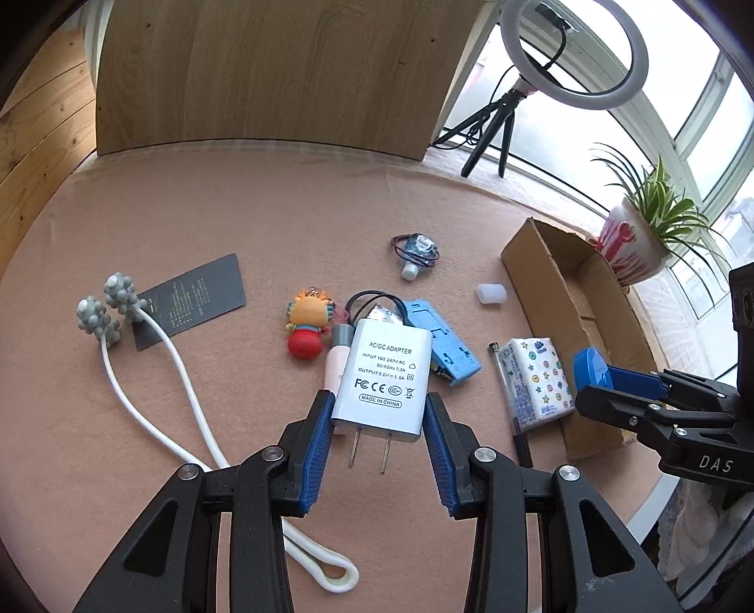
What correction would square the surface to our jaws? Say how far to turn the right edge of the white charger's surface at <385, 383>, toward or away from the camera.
turn it 2 degrees toward the camera

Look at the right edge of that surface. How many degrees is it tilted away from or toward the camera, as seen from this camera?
5 degrees away from the camera

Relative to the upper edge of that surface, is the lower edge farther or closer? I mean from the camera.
closer

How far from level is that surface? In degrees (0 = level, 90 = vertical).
14 degrees

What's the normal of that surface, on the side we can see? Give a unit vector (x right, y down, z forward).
x=0.05, y=-0.62, z=-0.79

